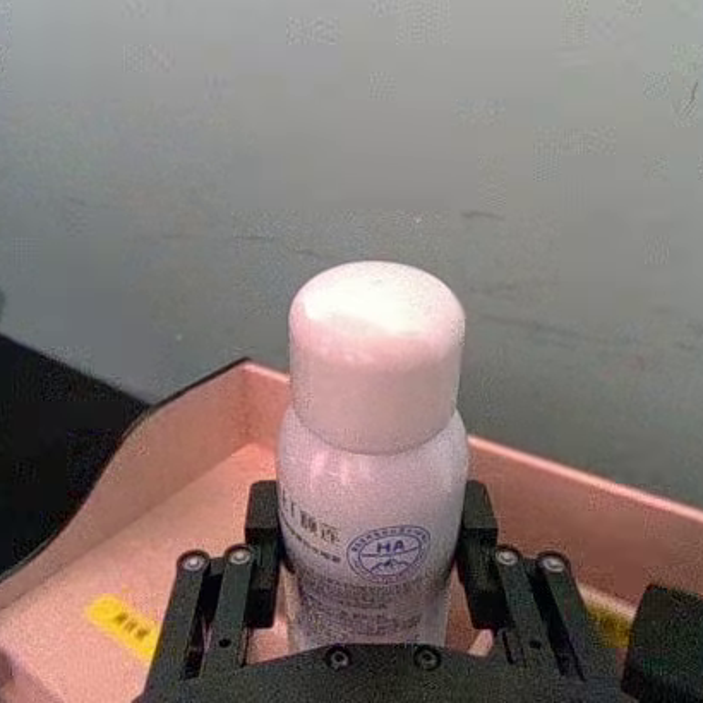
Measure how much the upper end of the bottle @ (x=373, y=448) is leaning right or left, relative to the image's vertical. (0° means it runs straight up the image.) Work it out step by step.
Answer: Ends: upper (x=378, y=262); lower (x=368, y=655)
Result: 1 degree right
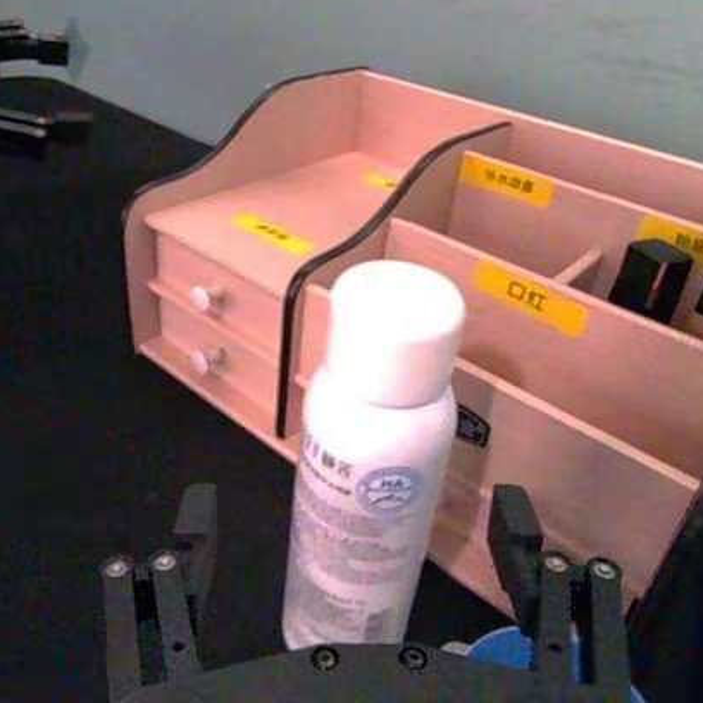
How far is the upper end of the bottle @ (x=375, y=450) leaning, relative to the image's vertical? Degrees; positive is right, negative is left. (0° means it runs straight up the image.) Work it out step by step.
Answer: Ends: upper (x=407, y=262); lower (x=339, y=660)
Result: 10
